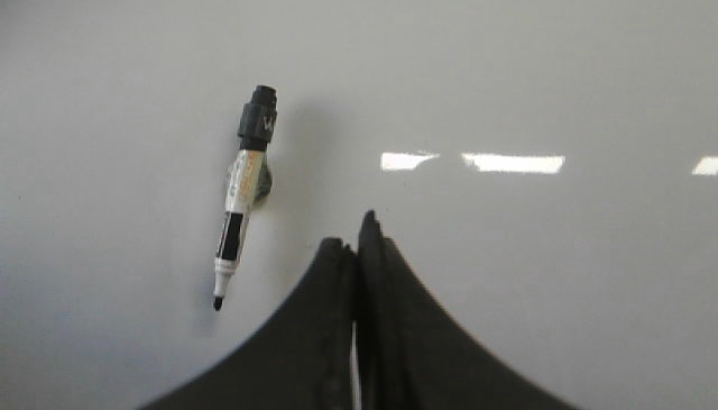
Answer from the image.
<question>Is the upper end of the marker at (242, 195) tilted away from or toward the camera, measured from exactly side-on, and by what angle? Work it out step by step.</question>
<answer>Ends: upper (266, 86); lower (216, 310)
Axis, lower to upper (right, down, forward): x=0.19, y=-0.98, z=0.02
Result: 0 degrees</answer>
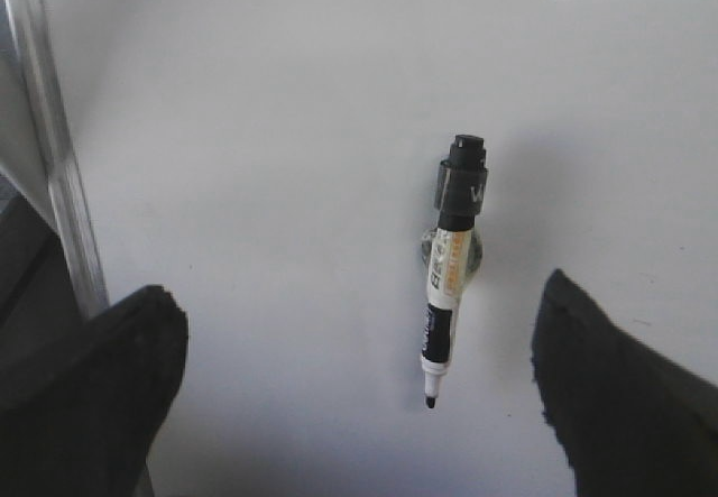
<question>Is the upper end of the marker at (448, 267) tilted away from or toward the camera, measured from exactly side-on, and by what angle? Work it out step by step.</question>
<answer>Ends: upper (468, 135); lower (428, 407)
Axis, lower to upper (right, down, forward): x=0.09, y=-0.92, z=-0.39
Result: 25 degrees toward the camera</answer>
